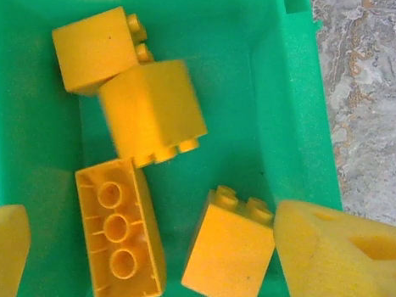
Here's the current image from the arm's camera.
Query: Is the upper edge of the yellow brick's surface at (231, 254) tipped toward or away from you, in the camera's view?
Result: Toward
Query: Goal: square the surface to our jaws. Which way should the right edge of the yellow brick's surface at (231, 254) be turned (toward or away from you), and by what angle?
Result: Turn it away from me by 12 degrees
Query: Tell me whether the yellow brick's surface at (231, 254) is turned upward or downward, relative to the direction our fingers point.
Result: Up
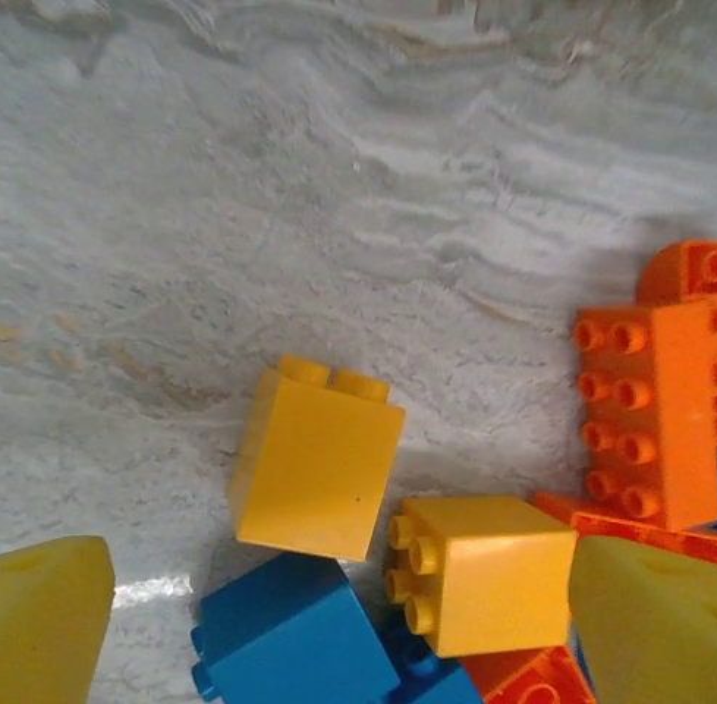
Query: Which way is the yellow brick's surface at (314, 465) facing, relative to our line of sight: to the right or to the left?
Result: Right
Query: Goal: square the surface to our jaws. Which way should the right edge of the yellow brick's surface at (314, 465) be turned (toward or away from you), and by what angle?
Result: Turn it toward me by 14 degrees
